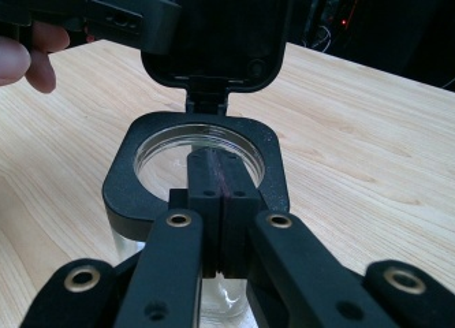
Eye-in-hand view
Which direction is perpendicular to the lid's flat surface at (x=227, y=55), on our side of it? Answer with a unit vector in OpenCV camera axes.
[0.02, 0.50, -0.86]
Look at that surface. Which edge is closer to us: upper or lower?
upper
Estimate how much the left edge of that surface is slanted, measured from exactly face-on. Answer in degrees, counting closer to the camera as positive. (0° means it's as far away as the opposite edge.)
2
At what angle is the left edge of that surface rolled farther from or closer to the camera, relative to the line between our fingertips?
6 degrees farther
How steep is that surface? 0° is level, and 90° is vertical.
79 degrees
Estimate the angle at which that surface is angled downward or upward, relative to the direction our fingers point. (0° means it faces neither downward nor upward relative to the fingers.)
10 degrees down
